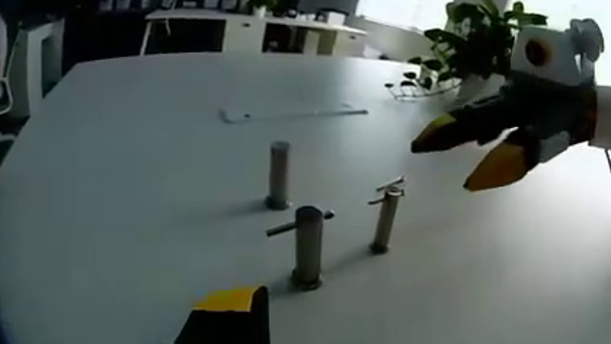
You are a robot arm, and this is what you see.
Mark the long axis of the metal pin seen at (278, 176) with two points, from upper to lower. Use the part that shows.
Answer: (281, 142) and (277, 209)
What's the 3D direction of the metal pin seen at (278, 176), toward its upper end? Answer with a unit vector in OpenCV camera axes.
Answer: [0.10, -0.86, -0.49]
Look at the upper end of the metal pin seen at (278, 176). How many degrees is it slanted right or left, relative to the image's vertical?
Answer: right by 3°
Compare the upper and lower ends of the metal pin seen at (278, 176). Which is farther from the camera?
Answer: lower
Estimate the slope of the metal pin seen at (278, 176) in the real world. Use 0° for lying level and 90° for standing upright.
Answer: 90°
